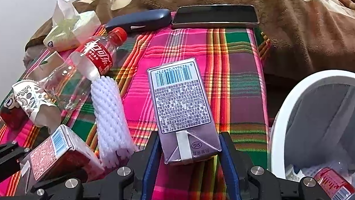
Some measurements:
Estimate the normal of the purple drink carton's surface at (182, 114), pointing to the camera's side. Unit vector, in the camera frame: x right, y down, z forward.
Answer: (-0.10, -0.36, -0.93)
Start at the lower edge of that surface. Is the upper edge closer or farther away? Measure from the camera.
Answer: farther away
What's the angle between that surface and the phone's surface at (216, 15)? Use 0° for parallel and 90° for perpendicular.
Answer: 14 degrees
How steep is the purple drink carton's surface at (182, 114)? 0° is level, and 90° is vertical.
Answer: 19 degrees
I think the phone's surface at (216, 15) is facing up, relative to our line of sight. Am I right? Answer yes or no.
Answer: yes
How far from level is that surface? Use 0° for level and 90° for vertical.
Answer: 6 degrees
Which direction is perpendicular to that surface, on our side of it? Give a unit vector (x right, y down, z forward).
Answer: (-0.21, -0.54, -0.81)
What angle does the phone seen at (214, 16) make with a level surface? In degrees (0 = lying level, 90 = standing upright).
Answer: 0 degrees
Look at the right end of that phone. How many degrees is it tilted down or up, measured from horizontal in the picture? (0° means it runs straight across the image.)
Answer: 0 degrees
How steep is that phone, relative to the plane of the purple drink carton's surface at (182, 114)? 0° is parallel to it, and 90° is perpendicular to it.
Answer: 9 degrees
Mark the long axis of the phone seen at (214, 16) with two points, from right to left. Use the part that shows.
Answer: (258, 18) and (170, 18)
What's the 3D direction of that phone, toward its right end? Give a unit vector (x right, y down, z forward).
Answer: (0.95, 0.07, -0.29)
